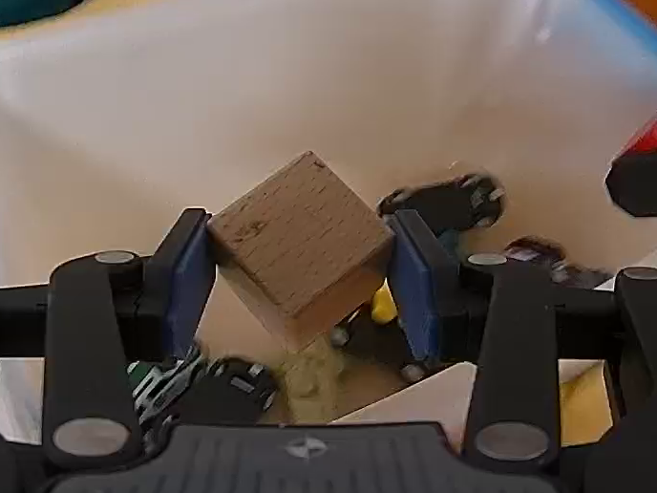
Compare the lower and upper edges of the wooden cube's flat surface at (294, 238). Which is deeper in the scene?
the upper edge

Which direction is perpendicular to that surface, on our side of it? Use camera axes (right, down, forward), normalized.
(-0.03, -0.40, -0.91)

